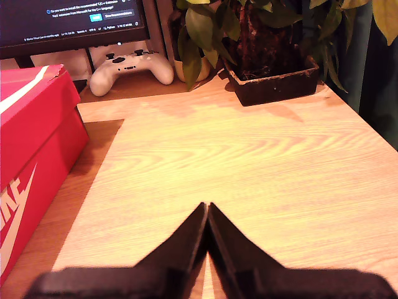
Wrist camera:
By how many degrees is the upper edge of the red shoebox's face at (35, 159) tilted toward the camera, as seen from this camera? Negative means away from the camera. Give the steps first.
Normal (right, down, forward): [1.00, -0.02, -0.06]
Result: -1
